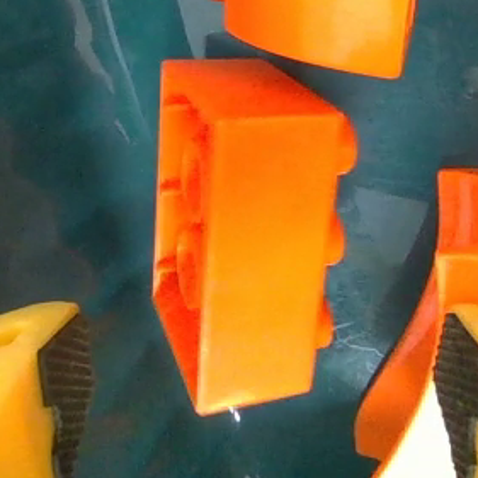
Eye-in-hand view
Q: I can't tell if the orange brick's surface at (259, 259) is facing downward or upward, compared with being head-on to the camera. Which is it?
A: down
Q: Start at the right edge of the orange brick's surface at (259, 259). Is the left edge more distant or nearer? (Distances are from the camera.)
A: nearer
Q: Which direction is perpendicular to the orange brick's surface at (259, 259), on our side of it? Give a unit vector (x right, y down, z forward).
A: x=0.17, y=0.47, z=-0.87
